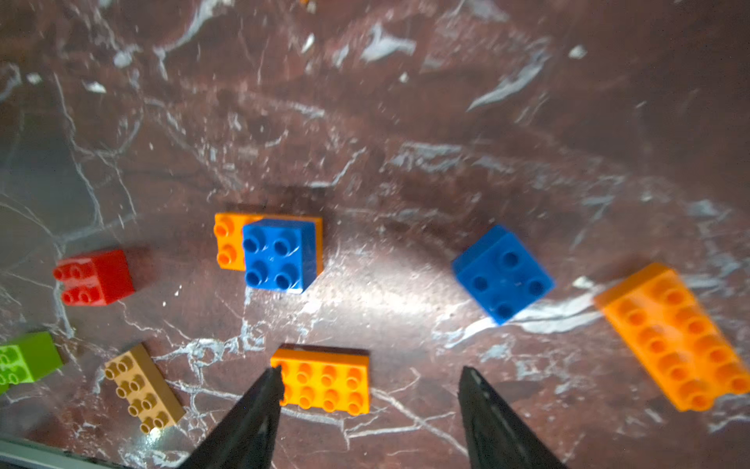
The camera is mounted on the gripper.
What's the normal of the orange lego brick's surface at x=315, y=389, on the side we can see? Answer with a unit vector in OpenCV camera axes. [-0.17, 0.18, -0.97]
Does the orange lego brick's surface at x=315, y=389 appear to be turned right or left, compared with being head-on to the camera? left
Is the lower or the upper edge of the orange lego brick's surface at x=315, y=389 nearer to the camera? upper
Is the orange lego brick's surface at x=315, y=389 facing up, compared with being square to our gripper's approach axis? yes
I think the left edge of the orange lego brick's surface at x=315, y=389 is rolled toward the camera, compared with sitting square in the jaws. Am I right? no
